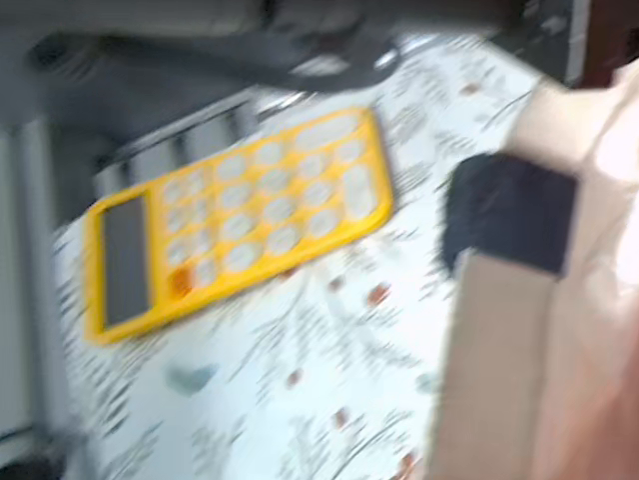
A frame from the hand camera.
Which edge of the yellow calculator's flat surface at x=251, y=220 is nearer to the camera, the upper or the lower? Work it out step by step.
Normal (right, down, forward): x=-0.54, y=-0.38, z=-0.75
Result: the lower edge

